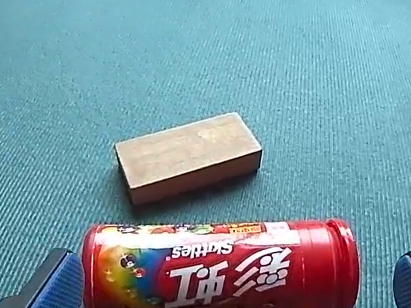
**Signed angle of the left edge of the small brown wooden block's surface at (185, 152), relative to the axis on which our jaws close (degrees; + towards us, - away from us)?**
3

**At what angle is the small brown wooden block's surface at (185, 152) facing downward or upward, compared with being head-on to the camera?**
Upward by 42°

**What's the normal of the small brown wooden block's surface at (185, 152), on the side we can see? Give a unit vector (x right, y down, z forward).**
[0.01, -0.67, -0.74]

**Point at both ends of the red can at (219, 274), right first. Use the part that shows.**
(358, 259) and (80, 278)

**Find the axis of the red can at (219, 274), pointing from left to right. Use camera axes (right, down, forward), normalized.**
[1.00, -0.04, 0.05]

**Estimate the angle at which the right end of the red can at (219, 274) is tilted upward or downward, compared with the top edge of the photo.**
Upward by 4°

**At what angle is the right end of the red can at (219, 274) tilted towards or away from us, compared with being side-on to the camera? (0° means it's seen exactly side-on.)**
Away from us by 4°

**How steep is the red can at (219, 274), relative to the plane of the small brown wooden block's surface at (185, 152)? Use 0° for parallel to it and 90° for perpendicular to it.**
0°

